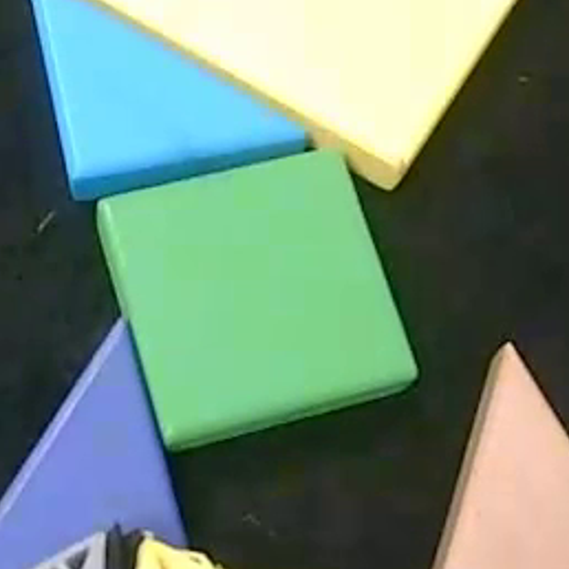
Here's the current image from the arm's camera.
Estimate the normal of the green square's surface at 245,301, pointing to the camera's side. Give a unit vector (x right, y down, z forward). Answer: x=0.16, y=-0.38, z=-0.91
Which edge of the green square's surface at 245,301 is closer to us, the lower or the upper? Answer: Lower.
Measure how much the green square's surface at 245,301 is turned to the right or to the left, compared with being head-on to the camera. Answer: Right by 8°.
